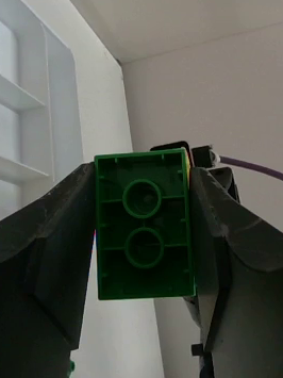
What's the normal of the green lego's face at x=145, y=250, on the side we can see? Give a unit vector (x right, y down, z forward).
[-0.21, -0.16, -0.96]
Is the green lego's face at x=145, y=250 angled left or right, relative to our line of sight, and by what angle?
left by 12 degrees
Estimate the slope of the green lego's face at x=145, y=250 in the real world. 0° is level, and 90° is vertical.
86 degrees
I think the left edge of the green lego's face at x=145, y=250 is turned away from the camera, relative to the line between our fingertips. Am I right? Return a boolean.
true
